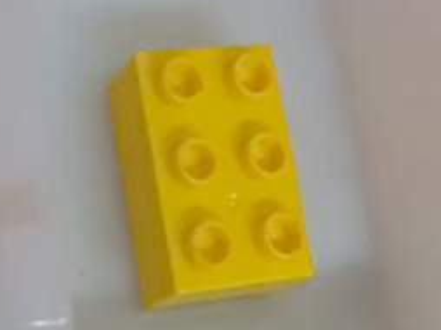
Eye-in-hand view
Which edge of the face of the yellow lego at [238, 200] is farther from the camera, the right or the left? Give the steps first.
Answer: Normal (right, down, forward): (0.39, -0.29, -0.88)
Result: right
